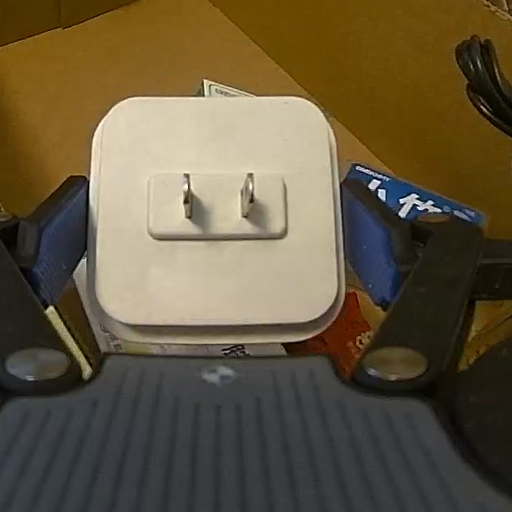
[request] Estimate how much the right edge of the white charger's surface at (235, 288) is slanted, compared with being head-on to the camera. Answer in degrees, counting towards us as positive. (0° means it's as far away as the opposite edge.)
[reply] -4
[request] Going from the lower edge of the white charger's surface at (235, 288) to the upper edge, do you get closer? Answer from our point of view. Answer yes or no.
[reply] no
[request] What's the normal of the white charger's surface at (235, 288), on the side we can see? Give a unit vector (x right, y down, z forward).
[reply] x=0.10, y=-0.24, z=-0.97
